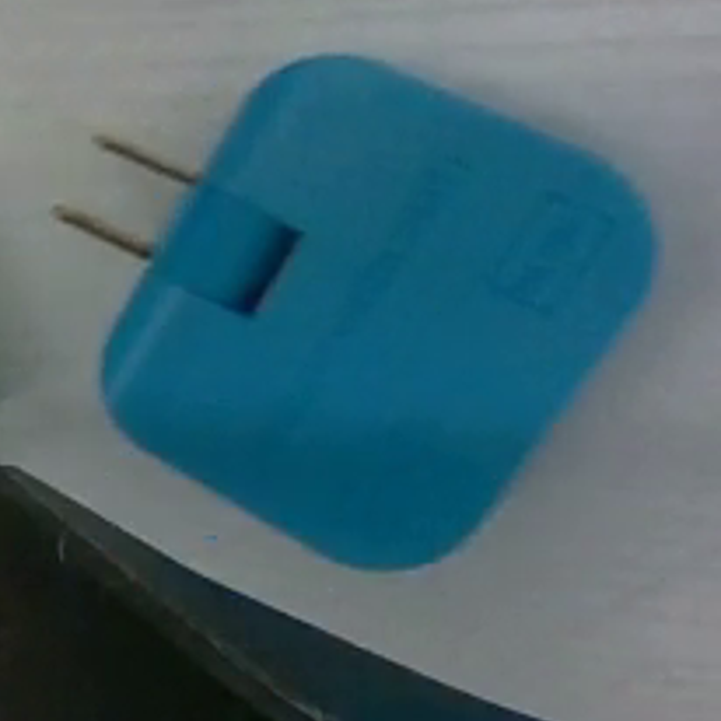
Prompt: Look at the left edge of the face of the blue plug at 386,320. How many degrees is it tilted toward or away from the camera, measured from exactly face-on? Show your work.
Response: Normal (right, down, forward): x=-0.05, y=0.13, z=-0.99
Result: 2 degrees away.

